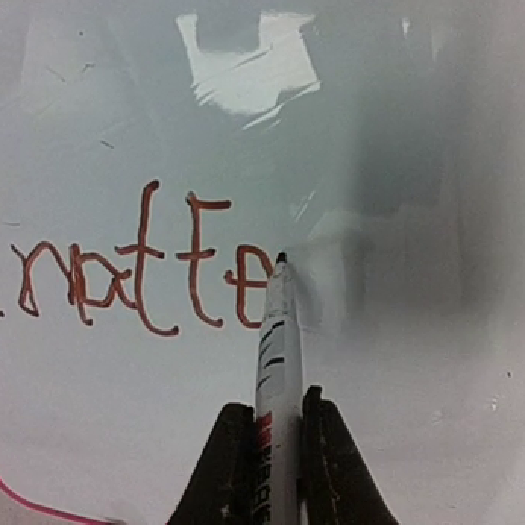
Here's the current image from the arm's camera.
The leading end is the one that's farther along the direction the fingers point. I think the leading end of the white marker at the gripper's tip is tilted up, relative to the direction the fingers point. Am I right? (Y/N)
N
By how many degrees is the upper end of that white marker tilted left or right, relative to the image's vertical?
1 degree right.
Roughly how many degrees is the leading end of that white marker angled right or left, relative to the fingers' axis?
1 degree right.
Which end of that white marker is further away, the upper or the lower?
The upper end.
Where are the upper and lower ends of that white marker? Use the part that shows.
(282, 254) and (277, 524)
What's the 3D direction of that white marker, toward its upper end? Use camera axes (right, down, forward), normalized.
(0.04, -0.36, 0.93)
